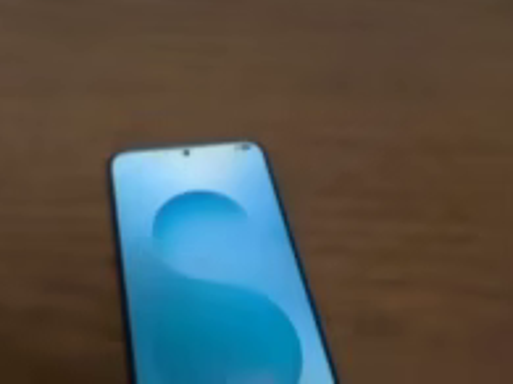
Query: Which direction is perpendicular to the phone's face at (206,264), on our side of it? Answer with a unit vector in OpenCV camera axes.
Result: (0.10, -0.65, -0.75)
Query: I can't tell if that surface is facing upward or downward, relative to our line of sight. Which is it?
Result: Up.
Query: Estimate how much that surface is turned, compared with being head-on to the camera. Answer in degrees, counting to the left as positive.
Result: -5
